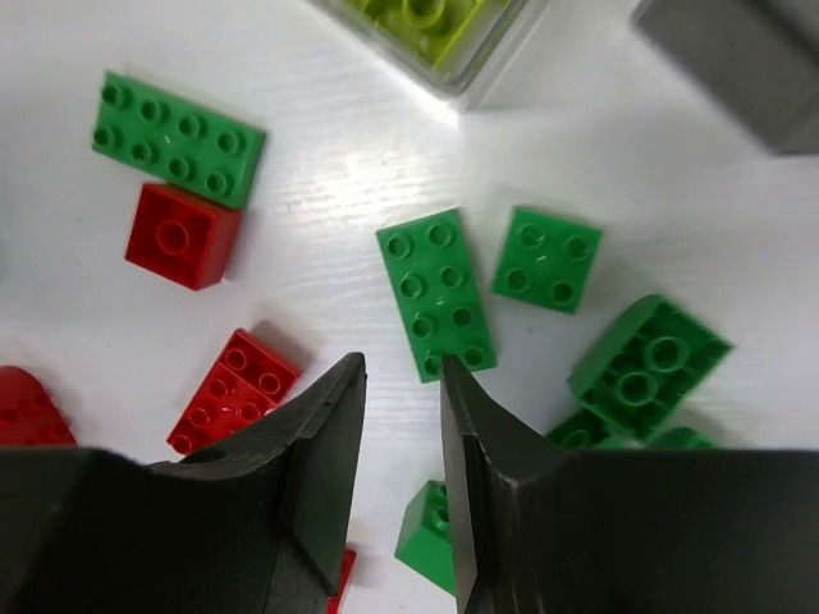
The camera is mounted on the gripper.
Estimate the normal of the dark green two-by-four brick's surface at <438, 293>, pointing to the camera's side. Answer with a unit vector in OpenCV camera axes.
[-0.13, 0.21, -0.97]

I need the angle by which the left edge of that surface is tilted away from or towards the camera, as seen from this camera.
4° away

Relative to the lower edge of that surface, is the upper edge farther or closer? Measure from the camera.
closer

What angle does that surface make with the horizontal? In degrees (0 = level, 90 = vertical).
2°

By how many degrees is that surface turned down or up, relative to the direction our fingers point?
38° up

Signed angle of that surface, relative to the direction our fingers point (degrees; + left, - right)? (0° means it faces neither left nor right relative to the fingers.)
7

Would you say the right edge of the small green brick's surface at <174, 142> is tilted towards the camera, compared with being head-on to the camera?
yes

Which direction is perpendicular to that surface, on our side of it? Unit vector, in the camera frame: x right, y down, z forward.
[-0.15, 0.24, -0.96]

